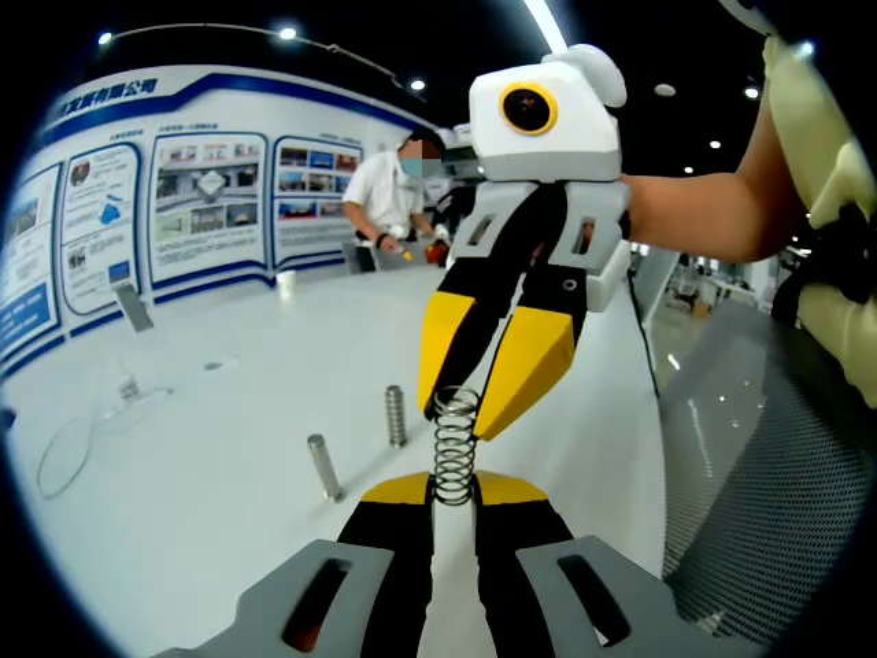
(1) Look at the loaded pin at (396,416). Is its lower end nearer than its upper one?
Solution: Nope
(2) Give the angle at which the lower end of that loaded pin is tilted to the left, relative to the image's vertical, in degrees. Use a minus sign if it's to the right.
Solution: -5
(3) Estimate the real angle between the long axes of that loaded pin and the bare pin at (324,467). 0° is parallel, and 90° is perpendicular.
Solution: 1 degree
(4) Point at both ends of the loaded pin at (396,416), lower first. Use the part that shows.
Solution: (398,447) and (393,385)
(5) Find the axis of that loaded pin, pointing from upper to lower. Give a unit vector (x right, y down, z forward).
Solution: (-0.01, 0.95, 0.32)
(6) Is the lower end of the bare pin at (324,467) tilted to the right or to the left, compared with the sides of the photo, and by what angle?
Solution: 19 degrees to the right
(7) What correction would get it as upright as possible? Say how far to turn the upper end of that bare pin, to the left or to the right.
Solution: 0 degrees
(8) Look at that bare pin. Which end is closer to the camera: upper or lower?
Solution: The upper end
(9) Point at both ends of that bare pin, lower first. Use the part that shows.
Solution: (337,501) and (313,434)
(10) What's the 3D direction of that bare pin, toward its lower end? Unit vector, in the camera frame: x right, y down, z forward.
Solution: (0.00, 0.95, 0.32)
